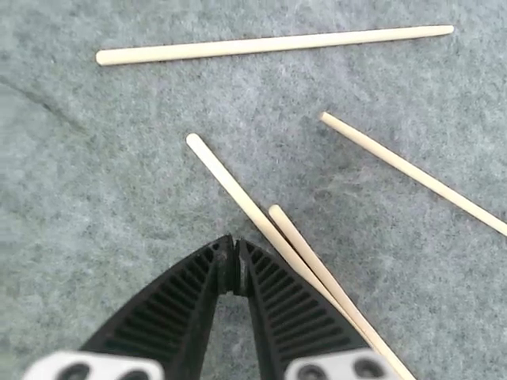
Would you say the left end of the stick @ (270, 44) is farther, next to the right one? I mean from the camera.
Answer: No
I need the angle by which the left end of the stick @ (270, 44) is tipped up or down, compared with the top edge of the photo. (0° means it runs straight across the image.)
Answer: 5 degrees down
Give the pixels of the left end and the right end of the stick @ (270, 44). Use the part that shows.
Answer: (96, 58) and (453, 29)
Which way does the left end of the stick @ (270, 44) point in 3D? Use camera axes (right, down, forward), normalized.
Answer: x=-0.91, y=0.22, z=-0.34
